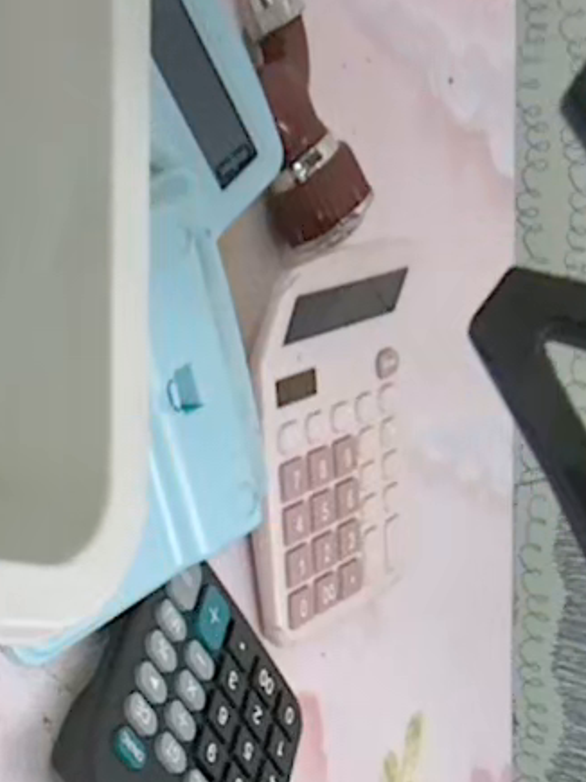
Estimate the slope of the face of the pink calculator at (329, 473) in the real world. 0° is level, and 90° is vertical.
9 degrees
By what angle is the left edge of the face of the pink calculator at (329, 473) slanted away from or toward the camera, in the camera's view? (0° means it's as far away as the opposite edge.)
Toward by 60 degrees
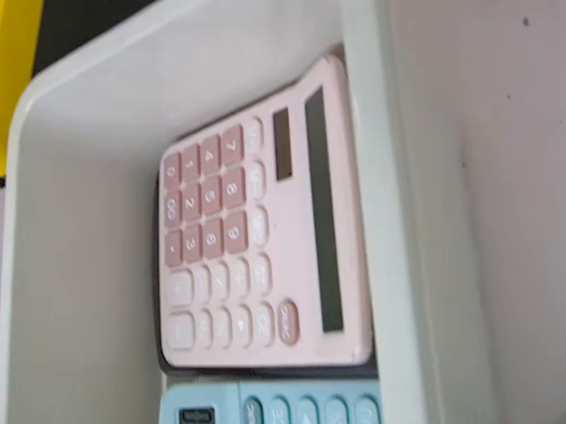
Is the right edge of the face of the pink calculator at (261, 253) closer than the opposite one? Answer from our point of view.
Yes
